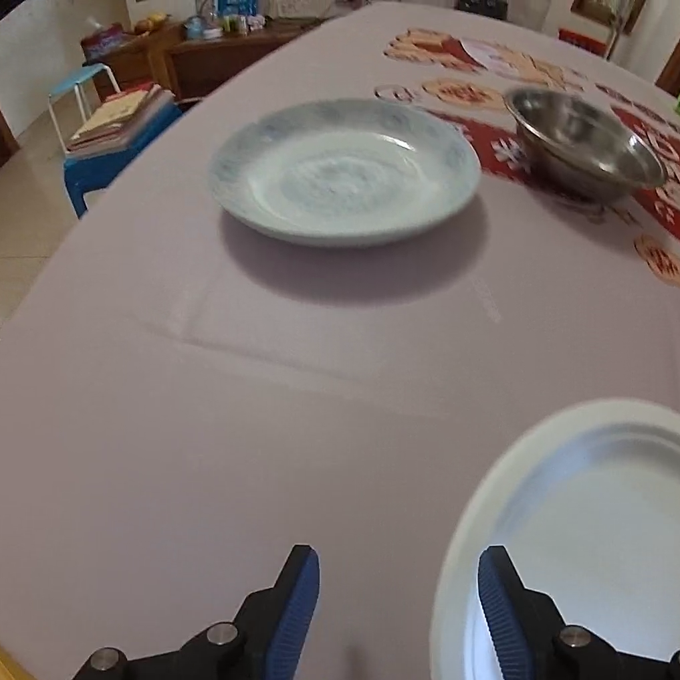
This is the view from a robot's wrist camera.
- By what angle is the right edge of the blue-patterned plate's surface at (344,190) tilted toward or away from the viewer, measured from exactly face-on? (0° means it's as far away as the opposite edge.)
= 0 deg
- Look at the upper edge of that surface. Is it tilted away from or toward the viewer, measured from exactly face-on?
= away from the viewer
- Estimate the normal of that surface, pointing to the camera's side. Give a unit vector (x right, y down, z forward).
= (-0.02, -0.51, -0.86)
